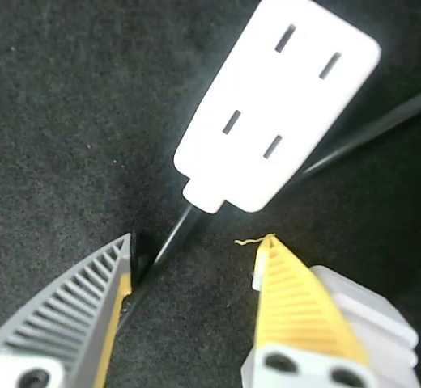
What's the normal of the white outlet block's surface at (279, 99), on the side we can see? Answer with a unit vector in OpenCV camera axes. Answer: (-0.03, 0.25, -0.97)
